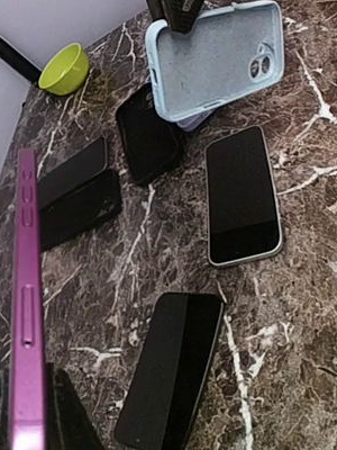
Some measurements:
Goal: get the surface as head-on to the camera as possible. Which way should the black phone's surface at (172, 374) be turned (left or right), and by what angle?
Turn it 29 deg right
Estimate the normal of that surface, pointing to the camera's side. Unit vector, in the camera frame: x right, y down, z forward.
x=-0.51, y=-0.45, z=-0.73
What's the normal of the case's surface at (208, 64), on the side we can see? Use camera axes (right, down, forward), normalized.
x=0.57, y=0.48, z=-0.67
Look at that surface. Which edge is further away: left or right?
Right
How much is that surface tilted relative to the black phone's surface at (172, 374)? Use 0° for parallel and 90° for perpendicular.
89 deg
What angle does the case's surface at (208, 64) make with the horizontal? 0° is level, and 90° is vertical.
89 deg
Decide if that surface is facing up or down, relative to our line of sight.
Down
